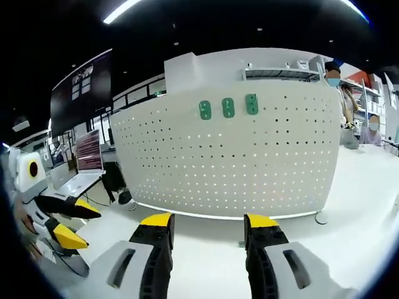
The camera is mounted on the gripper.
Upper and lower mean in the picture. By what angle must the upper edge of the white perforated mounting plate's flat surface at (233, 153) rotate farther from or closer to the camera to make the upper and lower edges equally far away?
turn it 18° farther from the camera

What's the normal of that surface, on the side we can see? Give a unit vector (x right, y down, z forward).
x=-0.32, y=0.28, z=-0.91

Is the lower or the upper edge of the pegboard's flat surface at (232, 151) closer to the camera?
upper

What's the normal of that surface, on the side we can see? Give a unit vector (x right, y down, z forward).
x=-0.32, y=0.28, z=-0.91

